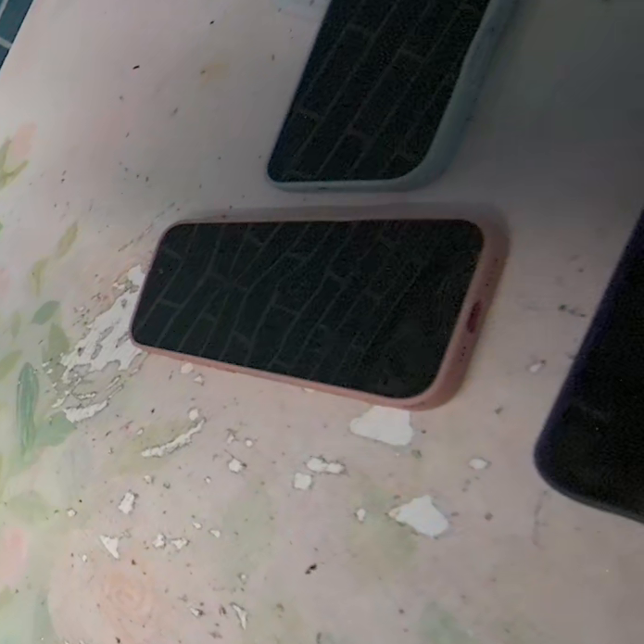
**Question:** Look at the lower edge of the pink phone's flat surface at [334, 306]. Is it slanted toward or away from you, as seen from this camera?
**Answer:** Toward.

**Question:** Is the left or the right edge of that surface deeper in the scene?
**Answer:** Left.

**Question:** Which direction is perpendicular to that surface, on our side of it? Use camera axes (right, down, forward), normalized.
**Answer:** (-0.51, -0.31, -0.80)

